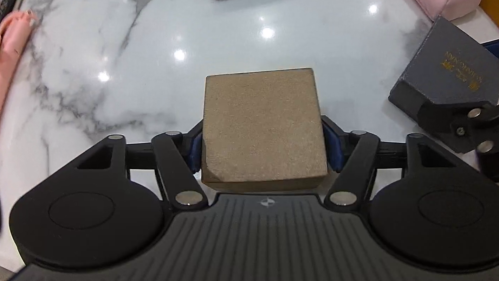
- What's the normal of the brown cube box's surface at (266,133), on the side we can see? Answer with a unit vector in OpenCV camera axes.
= (-0.11, -0.28, -0.95)
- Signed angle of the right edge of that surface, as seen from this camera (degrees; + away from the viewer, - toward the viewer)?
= -3
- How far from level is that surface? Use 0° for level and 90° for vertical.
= 1 degree
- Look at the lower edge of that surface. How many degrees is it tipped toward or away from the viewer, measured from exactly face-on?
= 18 degrees toward
